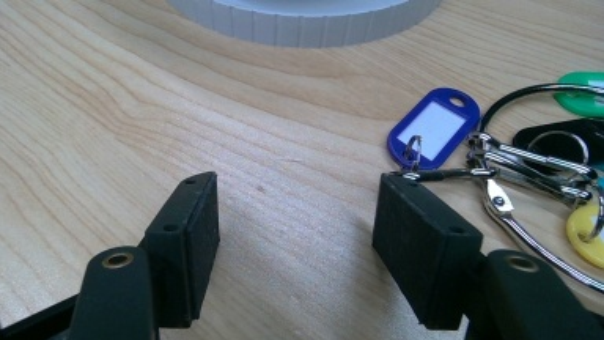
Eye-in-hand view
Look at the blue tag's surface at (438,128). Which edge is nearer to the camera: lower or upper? The lower edge.
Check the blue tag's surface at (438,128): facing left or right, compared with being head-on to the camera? Right.
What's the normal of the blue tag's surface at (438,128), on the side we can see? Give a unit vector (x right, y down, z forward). [0.09, -0.57, -0.82]
